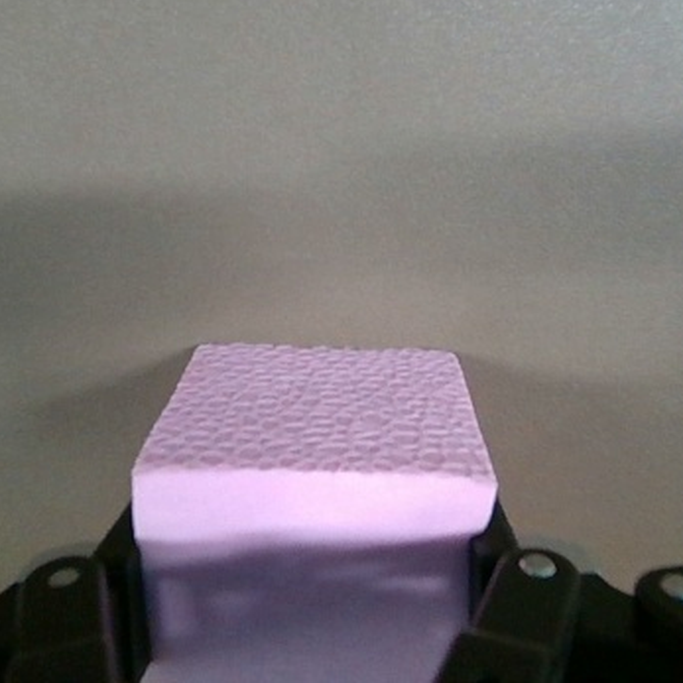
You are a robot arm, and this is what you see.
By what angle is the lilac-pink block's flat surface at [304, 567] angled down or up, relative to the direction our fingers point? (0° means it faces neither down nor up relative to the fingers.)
5° down.

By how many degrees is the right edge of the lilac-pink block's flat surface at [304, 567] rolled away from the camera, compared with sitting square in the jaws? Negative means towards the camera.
4

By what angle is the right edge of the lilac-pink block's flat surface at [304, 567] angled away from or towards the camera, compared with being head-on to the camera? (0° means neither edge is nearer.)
0°.

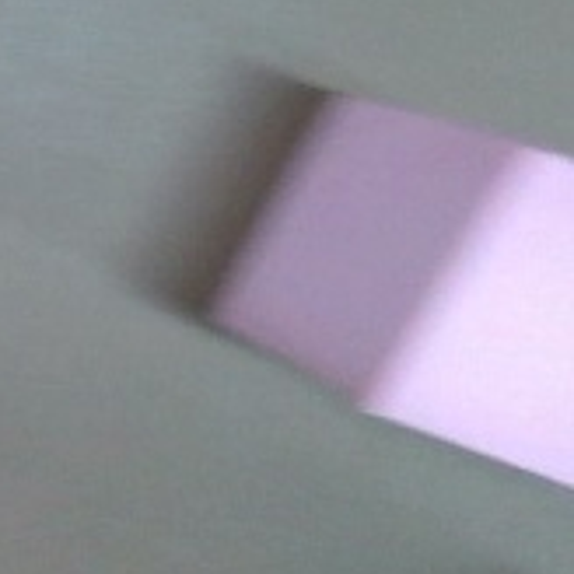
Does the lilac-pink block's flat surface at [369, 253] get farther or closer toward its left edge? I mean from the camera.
Farther.

